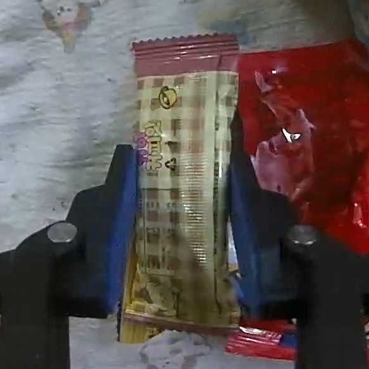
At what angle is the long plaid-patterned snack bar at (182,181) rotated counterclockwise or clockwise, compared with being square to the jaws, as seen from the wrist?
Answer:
3° clockwise
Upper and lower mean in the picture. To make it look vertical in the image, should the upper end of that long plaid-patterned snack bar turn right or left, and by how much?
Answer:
turn it 2° left
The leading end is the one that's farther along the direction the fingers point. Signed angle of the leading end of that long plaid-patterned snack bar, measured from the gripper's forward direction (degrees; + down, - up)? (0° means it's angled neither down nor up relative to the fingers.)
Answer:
-56
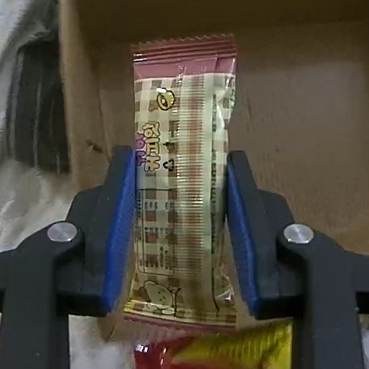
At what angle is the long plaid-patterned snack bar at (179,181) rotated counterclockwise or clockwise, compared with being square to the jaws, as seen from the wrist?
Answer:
1° clockwise
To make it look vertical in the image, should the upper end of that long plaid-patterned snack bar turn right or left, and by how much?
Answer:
turn it 1° left
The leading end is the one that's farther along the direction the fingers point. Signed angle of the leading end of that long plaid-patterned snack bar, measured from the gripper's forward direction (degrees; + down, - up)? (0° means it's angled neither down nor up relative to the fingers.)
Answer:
-50
